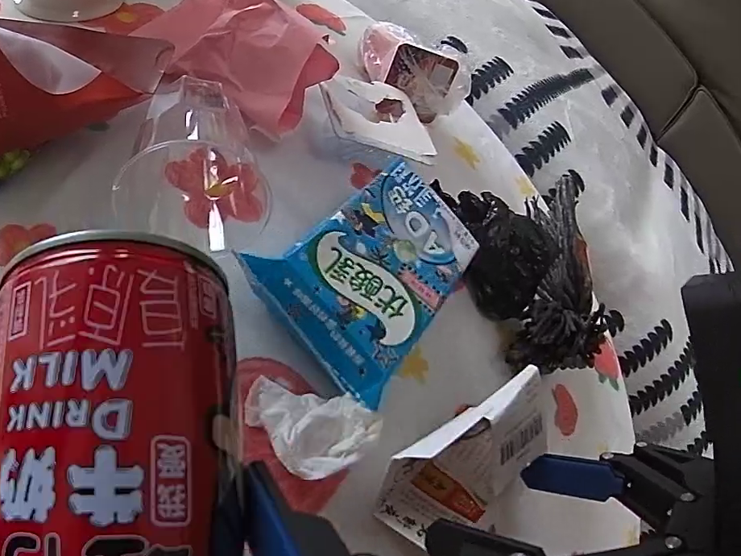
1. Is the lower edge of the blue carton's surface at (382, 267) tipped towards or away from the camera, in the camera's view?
towards
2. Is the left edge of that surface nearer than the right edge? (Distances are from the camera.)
yes
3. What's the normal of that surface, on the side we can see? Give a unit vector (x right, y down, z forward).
[0.52, -0.41, -0.75]
